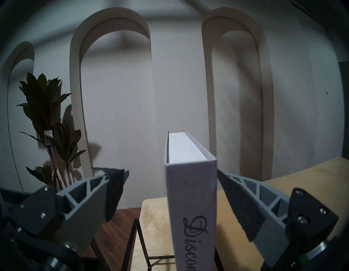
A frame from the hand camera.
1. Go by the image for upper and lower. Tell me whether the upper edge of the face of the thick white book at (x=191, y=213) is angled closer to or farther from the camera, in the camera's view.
closer
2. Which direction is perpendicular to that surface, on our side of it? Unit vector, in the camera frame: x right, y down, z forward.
(-0.08, 0.15, -0.99)
